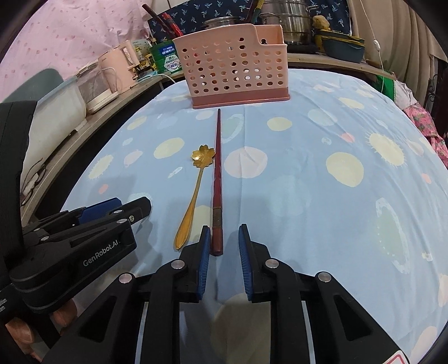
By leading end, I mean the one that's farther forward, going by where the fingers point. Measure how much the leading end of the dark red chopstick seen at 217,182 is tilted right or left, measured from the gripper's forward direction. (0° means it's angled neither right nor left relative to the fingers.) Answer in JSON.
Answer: {"direction": "left", "degrees": 1}
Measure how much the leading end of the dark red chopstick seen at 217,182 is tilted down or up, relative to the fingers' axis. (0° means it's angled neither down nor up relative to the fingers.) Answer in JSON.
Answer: {"direction": "up", "degrees": 34}
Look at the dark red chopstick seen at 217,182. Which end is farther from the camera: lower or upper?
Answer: Upper
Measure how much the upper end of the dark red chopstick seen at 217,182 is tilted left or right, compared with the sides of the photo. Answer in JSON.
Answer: {"direction": "right", "degrees": 1}
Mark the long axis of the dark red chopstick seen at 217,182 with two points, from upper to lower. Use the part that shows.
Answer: 219,108 and 217,256
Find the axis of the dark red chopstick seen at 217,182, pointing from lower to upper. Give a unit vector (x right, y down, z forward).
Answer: x=-0.02, y=-0.73, z=0.68
